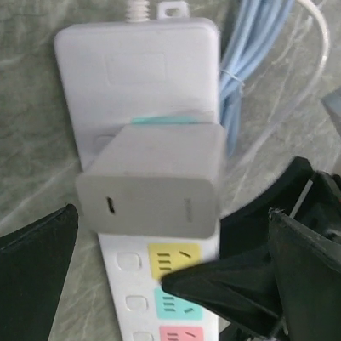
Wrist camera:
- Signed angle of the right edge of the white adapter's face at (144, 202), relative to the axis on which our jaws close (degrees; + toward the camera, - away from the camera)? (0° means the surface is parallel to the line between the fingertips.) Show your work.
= Normal (right, down, forward): x=-0.11, y=0.46, z=-0.88
Line between the fingertips: x=1.00, y=0.01, z=-0.05
Result: 4
